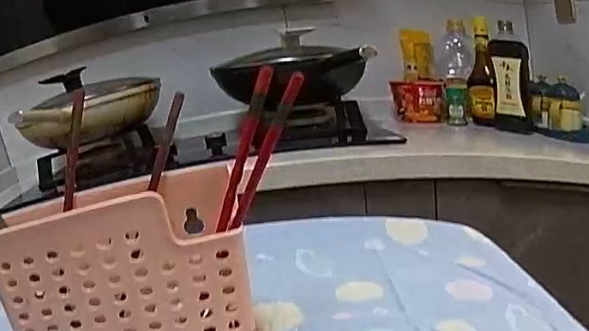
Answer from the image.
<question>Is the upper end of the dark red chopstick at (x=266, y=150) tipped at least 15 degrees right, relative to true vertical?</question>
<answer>yes</answer>
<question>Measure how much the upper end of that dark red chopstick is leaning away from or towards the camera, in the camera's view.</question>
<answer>towards the camera by 8 degrees</answer>
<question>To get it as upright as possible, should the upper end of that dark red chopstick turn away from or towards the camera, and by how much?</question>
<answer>0 degrees</answer>
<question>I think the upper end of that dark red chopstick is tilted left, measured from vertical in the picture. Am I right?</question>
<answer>no</answer>
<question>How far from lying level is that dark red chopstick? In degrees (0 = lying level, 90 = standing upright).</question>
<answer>60 degrees</answer>
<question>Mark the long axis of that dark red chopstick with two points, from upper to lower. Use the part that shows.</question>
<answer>(x=300, y=71) and (x=233, y=230)</answer>
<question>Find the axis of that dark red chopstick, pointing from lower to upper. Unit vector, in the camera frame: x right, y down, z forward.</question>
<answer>x=0.39, y=-0.91, z=-0.13</answer>
